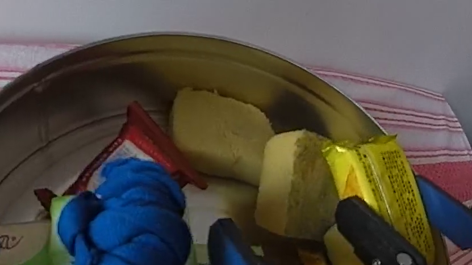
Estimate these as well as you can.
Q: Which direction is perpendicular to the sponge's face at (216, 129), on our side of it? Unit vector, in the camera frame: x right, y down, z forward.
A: [0.36, -0.52, -0.78]
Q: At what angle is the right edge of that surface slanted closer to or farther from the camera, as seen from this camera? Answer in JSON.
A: {"direction": "farther", "degrees": 21}
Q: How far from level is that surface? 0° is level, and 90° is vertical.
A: 7°.
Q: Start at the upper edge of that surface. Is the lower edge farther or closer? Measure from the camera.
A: Closer.
